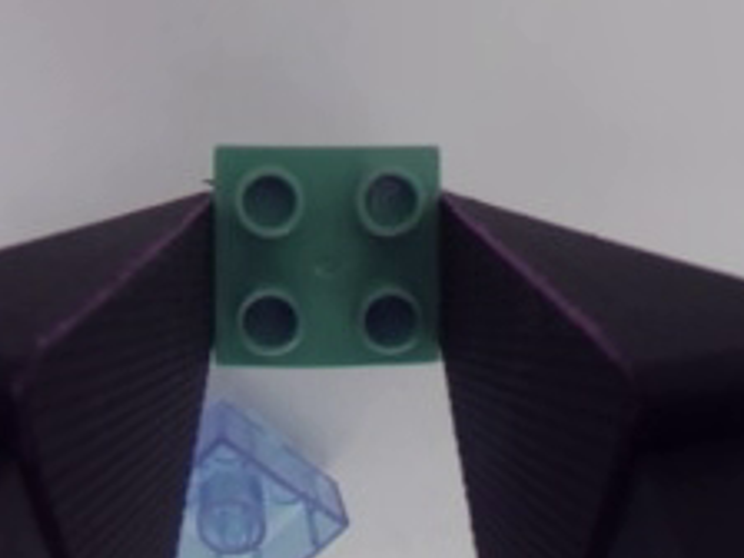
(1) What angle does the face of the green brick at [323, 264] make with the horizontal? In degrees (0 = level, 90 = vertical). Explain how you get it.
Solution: Normal (right, down, forward): [0.01, 0.24, -0.97]
Up: [0.18, 0.22, -0.96]
Result: 10°
